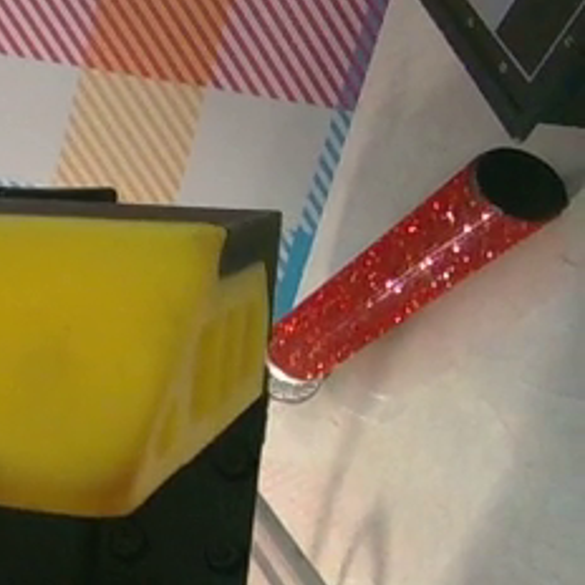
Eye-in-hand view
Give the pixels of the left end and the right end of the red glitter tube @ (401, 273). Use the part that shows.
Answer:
(271, 367) and (550, 167)
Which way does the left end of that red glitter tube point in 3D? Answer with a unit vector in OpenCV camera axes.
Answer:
(-0.46, 0.42, 0.78)
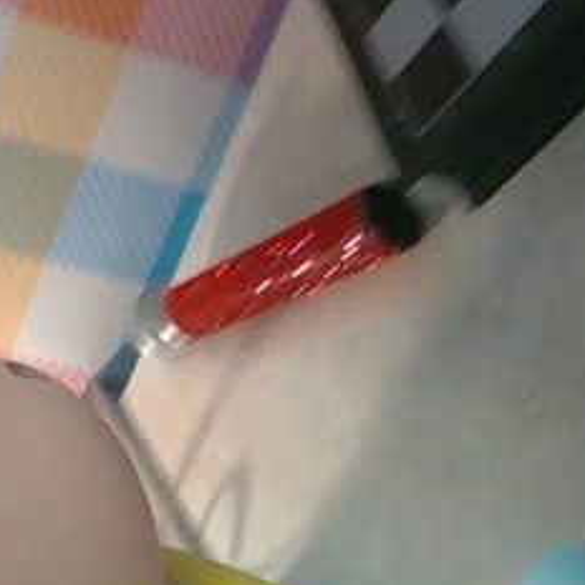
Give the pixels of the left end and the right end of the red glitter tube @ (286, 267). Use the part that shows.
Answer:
(162, 323) and (417, 207)
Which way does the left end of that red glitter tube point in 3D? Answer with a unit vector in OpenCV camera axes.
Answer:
(-0.63, 0.28, 0.72)
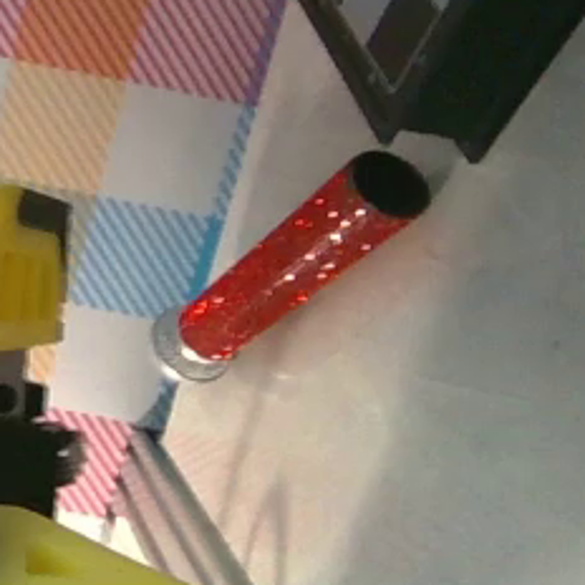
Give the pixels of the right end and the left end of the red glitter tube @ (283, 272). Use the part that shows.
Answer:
(414, 166) and (162, 369)
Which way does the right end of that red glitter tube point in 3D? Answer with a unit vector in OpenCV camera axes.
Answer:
(0.50, -0.42, -0.76)
